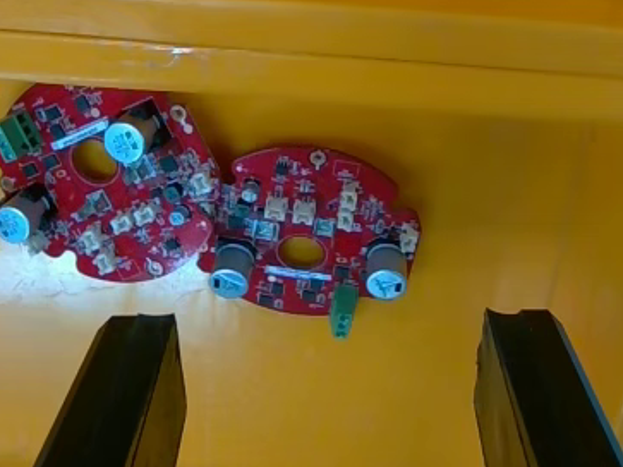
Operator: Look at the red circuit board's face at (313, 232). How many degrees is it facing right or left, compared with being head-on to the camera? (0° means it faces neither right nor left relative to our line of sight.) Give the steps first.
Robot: Normal (right, down, forward): (-0.07, 0.70, -0.72)
Result: 5° left.
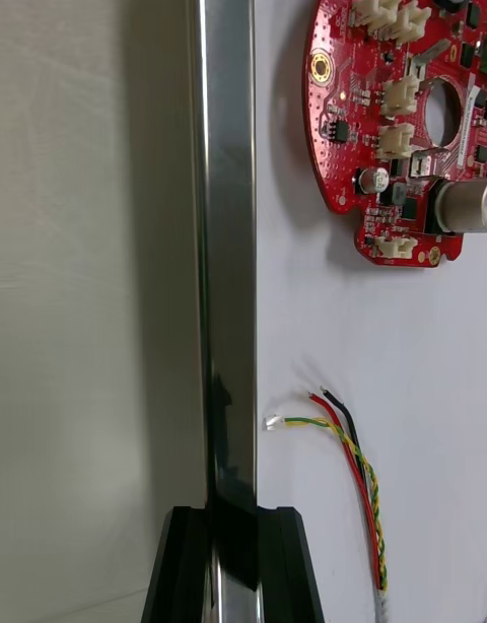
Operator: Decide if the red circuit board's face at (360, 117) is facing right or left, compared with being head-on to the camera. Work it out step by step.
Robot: Normal (right, down, forward): (0.42, 0.16, -0.89)
Result: Right.
